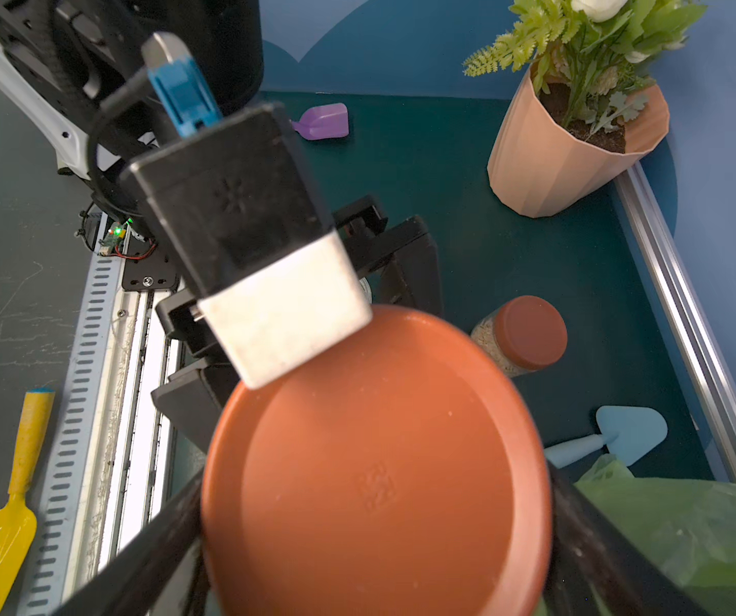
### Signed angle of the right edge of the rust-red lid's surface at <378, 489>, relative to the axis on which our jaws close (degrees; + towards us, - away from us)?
3

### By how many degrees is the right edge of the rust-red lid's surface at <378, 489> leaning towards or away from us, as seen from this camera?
Towards us by 1°

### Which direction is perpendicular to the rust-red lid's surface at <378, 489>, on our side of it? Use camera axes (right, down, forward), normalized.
[-0.05, -0.27, -0.96]

